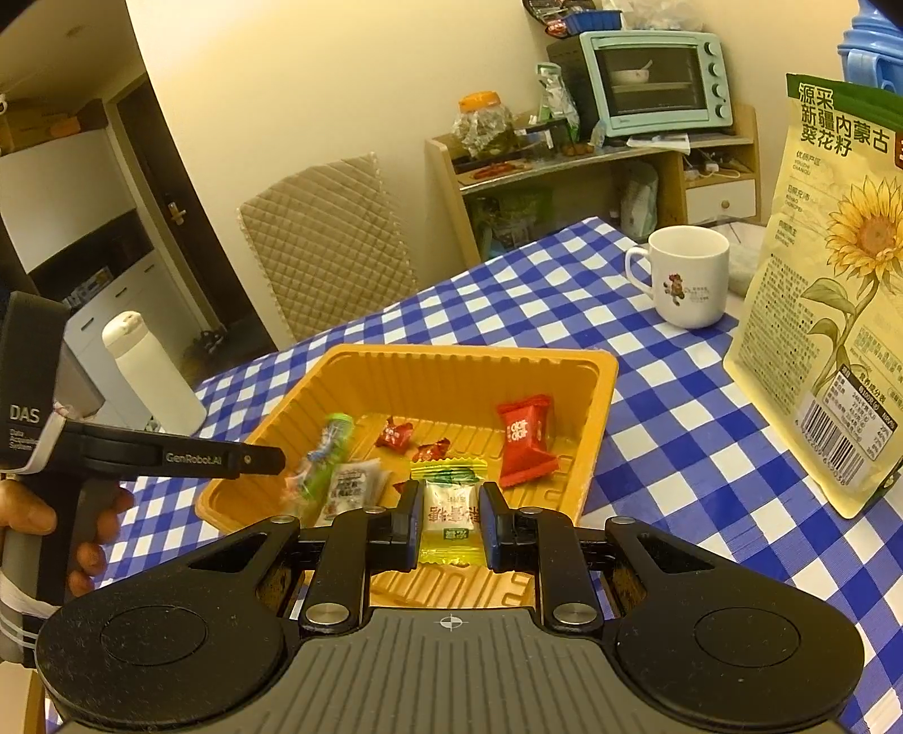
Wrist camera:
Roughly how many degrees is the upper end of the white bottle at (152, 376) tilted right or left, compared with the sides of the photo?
left by 36 degrees
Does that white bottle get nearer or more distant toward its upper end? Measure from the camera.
nearer
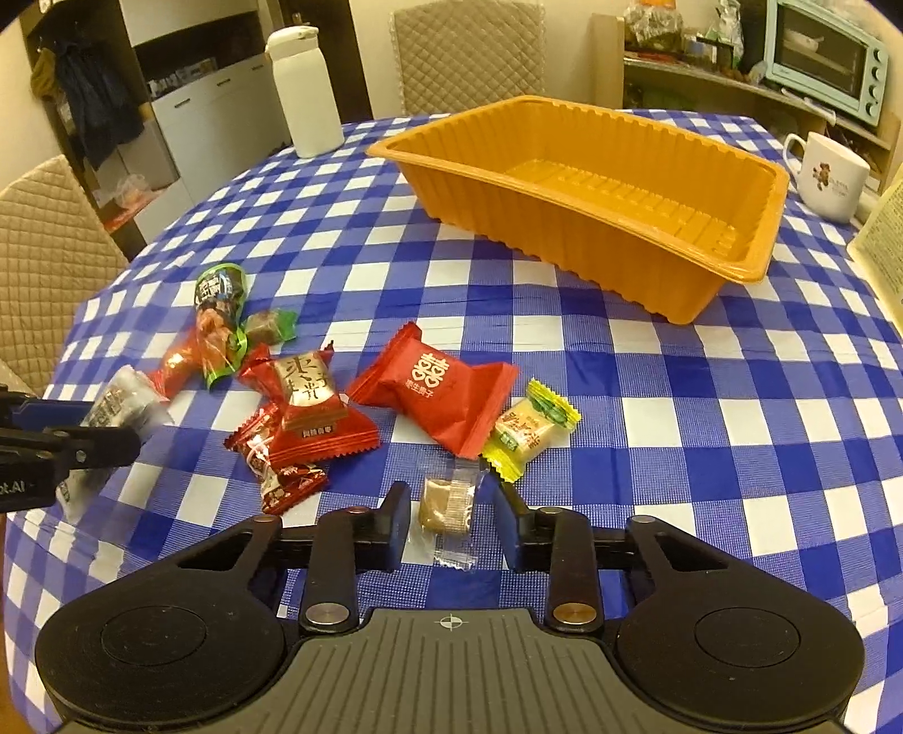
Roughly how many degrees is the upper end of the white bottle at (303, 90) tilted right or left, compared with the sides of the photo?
left by 17 degrees
